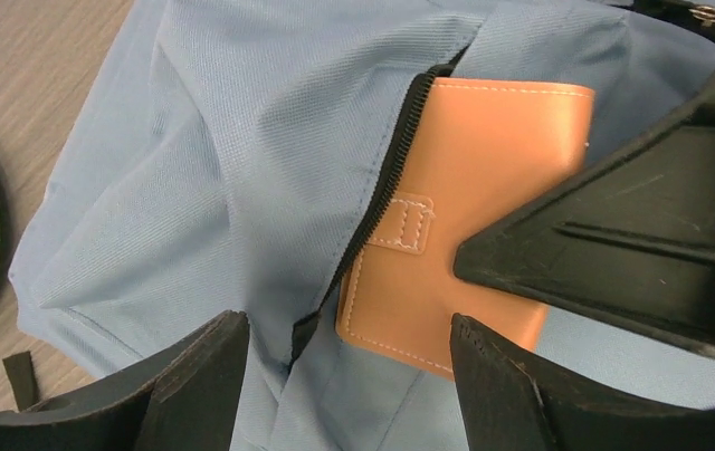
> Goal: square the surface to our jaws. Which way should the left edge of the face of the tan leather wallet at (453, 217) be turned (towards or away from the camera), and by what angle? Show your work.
Normal (right, down, forward): [-0.47, 0.01, -0.88]
Line between the fingertips: [1.00, 0.00, 0.01]
Result: turn it 29 degrees towards the camera
